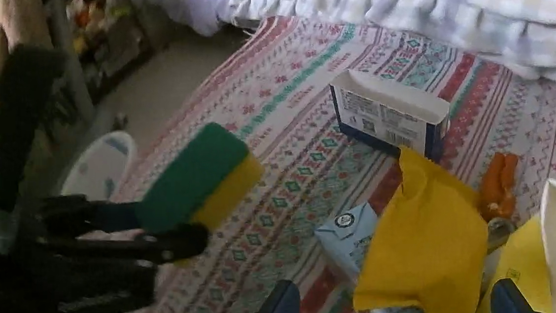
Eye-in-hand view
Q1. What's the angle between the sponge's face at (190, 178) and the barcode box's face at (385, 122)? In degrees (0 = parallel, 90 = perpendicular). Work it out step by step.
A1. Normal (right, down, forward): [-0.36, -0.61, -0.71]
Other normal: [-0.68, 0.67, -0.31]
Result: 86°

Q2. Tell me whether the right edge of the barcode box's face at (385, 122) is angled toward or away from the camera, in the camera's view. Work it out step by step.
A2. Normal (right, down, forward): [-0.68, 0.67, -0.31]
Result: toward the camera

